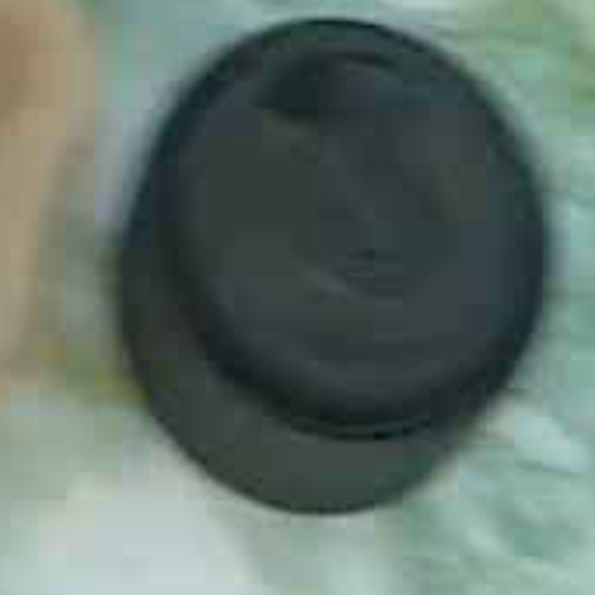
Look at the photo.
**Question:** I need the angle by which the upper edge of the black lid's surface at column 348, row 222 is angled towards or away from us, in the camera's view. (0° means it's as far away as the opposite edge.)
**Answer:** Away from us by 19°

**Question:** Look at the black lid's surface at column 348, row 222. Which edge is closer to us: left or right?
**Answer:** The left edge

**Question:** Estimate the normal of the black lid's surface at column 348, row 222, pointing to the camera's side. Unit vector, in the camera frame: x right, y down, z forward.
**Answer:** [0.19, -0.30, -0.94]

